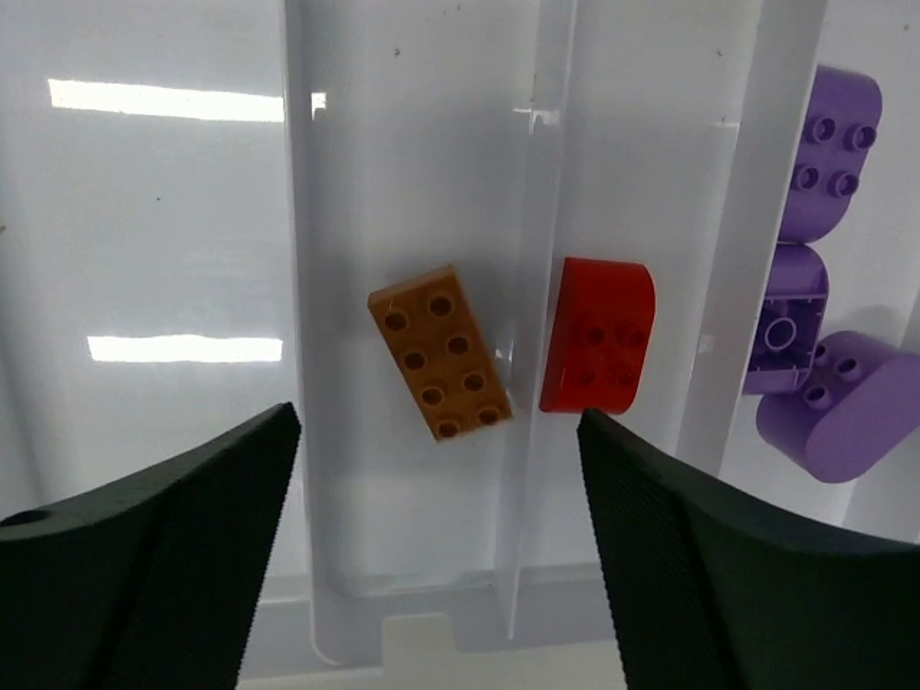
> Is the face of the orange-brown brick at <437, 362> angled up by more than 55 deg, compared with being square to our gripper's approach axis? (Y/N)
N
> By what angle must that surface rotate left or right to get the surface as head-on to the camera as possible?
Turn it left by 6 deg
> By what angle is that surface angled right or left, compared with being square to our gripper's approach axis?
Right by 10 deg
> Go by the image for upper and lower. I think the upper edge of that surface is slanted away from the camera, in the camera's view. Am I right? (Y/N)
N
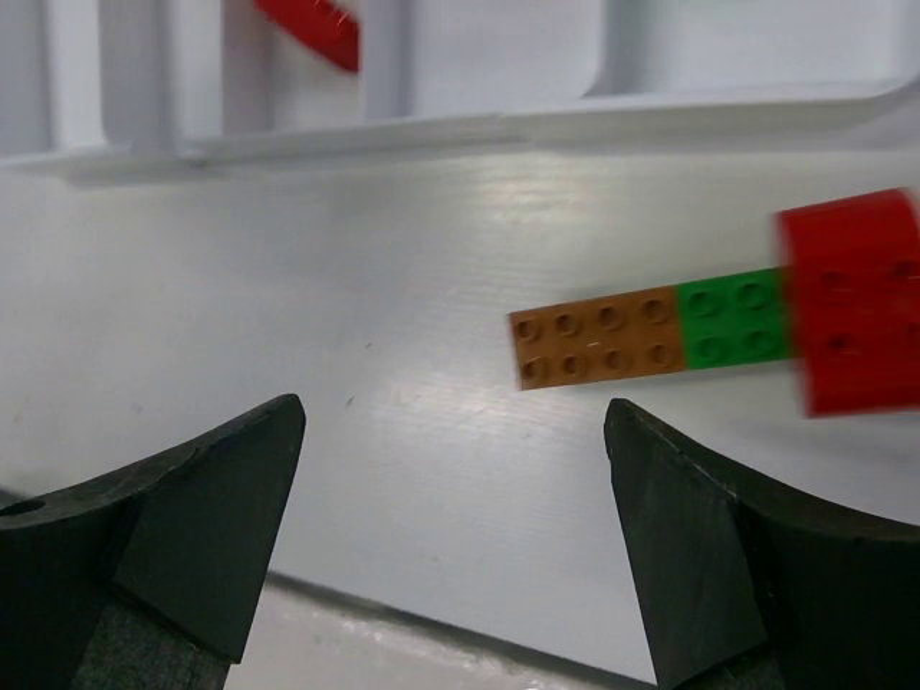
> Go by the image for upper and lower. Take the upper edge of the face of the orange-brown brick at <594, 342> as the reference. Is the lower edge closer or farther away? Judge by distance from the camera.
Farther away
